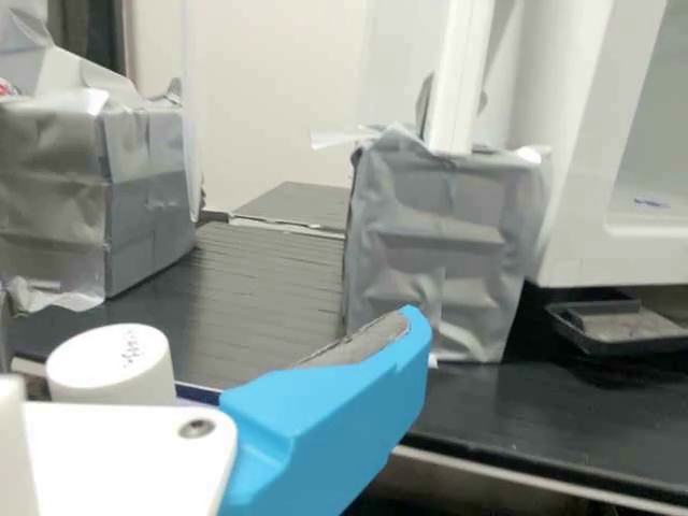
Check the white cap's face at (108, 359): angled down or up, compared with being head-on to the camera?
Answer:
Up.
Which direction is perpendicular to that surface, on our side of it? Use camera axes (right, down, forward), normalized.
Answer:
x=0.02, y=-0.90, z=-0.44
